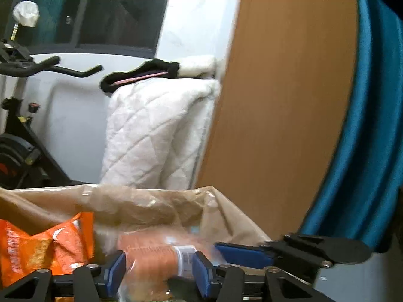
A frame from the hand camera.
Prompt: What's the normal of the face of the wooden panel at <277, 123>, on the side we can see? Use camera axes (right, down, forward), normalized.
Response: x=0.06, y=0.24, z=-0.97

